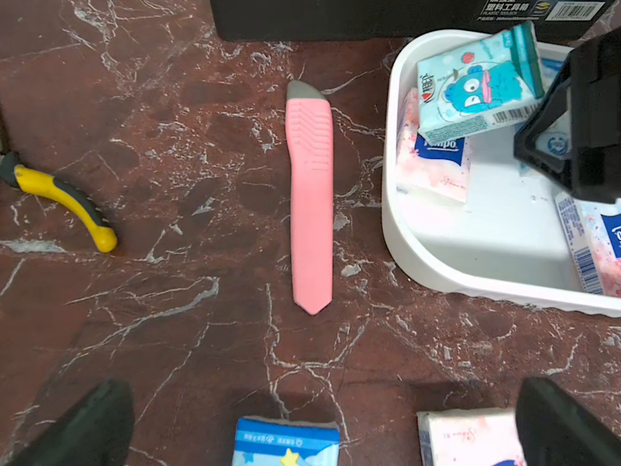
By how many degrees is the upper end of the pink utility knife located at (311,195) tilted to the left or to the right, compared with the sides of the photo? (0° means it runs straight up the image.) To the left by 2°
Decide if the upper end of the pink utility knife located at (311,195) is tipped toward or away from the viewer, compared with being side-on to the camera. Away from the viewer
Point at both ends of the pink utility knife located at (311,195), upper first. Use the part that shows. (307,80) and (315,314)
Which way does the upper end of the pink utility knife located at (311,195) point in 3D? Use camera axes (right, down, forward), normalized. (-0.04, -0.97, 0.24)
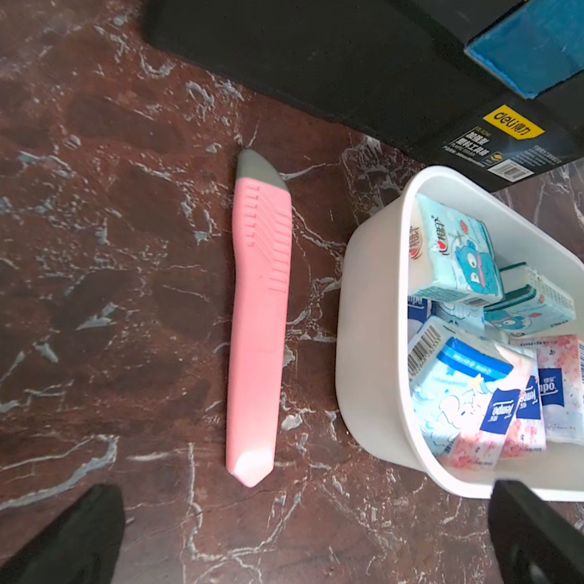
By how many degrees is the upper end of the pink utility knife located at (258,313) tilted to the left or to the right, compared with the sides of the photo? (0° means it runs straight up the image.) To the right by 3°
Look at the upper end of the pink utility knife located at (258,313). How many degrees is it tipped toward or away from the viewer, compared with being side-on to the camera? Away from the viewer by 9°
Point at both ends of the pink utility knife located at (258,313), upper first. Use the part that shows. (267,151) and (249,487)
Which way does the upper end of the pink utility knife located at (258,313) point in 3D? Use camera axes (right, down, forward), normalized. (0.04, -0.98, 0.19)
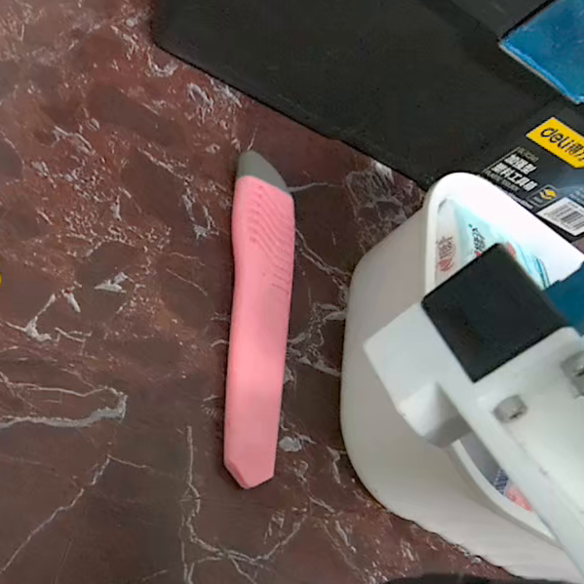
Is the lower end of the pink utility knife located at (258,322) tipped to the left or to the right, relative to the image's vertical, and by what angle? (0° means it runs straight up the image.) To the left by 3°
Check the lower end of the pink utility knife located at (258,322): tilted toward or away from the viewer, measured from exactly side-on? Toward the viewer
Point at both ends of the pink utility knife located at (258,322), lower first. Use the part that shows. (249,488) and (268,150)
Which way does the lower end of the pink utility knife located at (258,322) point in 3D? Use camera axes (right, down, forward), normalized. (-0.02, 0.88, -0.47)
